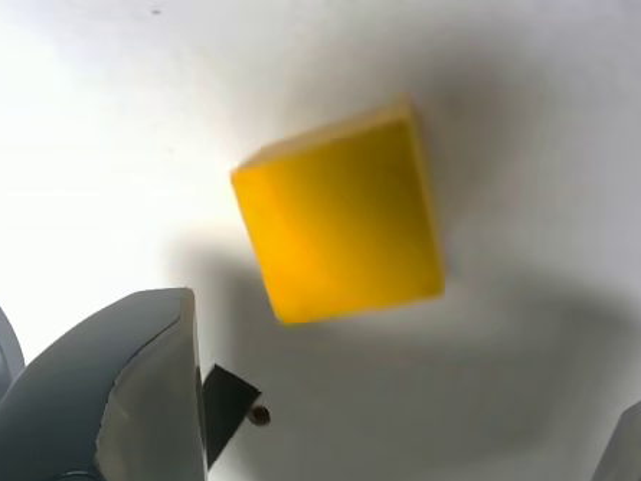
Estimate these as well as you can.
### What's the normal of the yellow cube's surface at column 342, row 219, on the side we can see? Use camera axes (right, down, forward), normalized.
[-0.14, 0.30, -0.94]

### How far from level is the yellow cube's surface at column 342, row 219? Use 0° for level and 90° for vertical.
0°.

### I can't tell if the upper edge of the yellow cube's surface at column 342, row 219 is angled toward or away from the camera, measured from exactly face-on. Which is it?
Toward.

